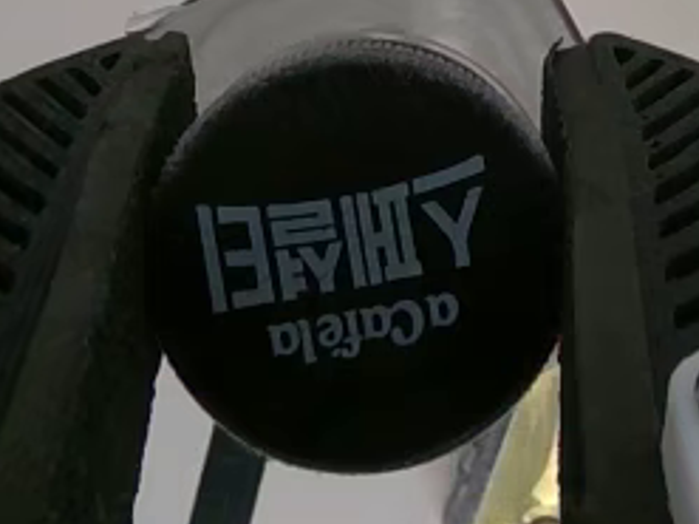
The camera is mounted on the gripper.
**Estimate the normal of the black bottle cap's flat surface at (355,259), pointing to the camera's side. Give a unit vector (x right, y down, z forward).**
x=-0.05, y=0.33, z=-0.94

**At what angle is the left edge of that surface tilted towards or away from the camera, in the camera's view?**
3 deg away

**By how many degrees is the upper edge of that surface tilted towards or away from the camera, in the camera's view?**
19 deg towards

